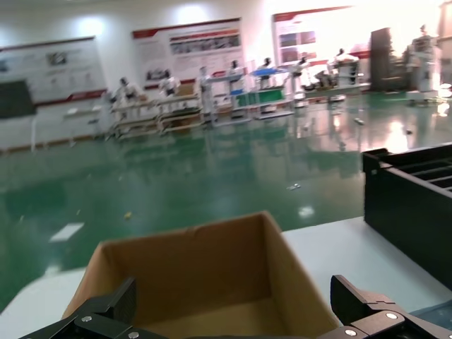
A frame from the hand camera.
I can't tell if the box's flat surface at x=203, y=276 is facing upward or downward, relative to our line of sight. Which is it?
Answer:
down
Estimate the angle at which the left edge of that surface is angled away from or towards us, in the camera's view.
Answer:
5° towards
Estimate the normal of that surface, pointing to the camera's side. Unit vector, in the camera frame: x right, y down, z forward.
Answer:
[0.13, 0.28, -0.95]
